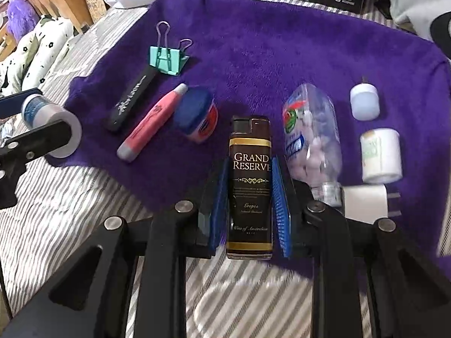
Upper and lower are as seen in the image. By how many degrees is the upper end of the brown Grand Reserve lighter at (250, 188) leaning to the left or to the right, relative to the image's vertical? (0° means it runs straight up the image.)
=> 1° to the left
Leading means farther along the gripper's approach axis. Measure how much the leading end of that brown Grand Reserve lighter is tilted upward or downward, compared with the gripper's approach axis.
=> 45° upward
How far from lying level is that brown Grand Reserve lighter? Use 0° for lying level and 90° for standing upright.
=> 1°
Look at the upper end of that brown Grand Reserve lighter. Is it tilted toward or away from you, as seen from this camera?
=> Away from me
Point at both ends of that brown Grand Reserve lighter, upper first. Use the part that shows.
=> (249, 115) and (251, 260)
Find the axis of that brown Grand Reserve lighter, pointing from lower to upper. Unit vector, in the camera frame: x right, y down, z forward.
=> (0.03, -0.97, 0.24)
